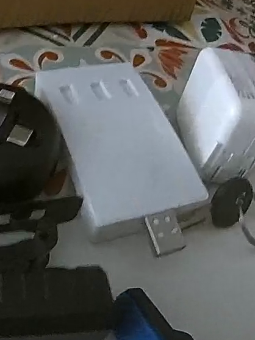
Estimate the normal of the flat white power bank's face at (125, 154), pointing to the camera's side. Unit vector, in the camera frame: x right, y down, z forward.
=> (0.28, -0.57, -0.78)
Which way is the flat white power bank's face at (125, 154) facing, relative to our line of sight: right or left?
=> right
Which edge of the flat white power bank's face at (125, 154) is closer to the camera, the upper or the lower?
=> the lower edge
